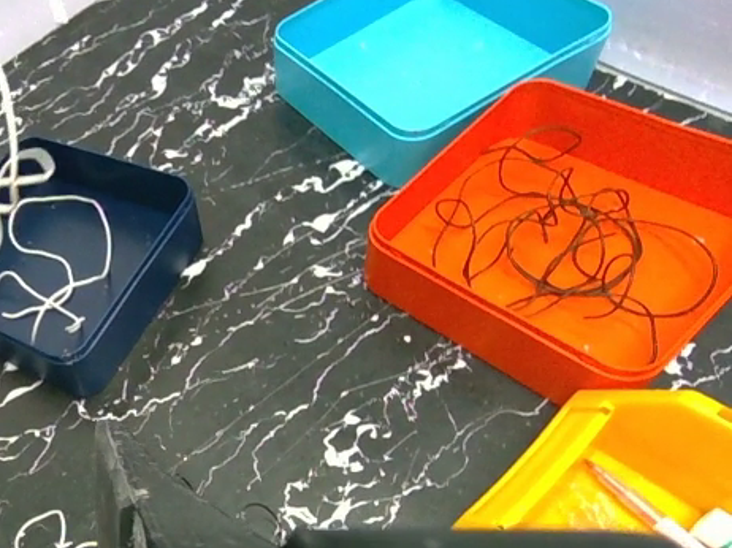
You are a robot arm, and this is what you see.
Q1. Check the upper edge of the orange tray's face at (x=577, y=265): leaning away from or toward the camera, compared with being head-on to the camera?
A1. away

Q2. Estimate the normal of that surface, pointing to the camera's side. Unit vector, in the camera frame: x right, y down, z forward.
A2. (0.06, -0.58, -0.81)

